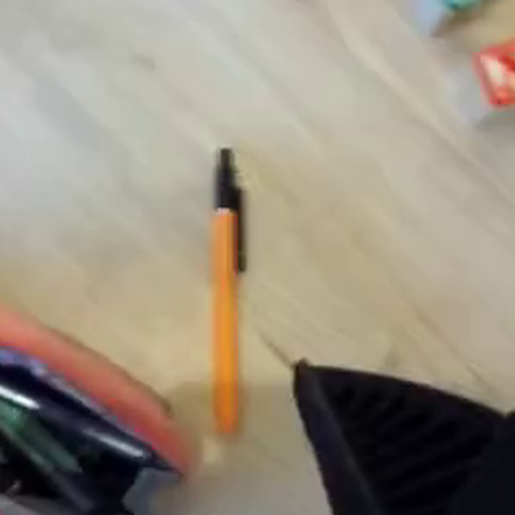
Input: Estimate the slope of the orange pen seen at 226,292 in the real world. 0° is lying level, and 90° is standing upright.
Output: 1 degree
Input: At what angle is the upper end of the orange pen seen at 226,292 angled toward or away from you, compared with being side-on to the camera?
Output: away from me by 6 degrees
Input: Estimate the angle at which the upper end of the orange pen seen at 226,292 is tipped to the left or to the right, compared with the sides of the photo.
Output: 0 degrees
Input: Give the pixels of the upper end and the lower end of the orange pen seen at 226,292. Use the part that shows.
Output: 227,150 and 225,433
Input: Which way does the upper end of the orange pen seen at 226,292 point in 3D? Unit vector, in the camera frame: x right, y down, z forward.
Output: (0.00, -0.99, 0.15)
